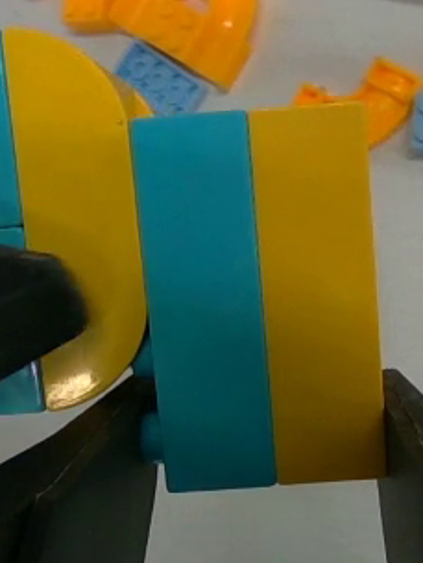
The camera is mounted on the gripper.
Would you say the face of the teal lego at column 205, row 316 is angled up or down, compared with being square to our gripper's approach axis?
up

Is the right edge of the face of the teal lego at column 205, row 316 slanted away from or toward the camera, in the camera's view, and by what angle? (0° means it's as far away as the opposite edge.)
7 degrees toward the camera

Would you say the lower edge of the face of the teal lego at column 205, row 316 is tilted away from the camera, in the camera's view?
yes

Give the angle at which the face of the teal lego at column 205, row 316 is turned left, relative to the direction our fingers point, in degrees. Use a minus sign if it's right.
0

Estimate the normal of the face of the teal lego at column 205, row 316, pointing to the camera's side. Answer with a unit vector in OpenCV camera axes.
(-0.11, 0.12, -0.99)

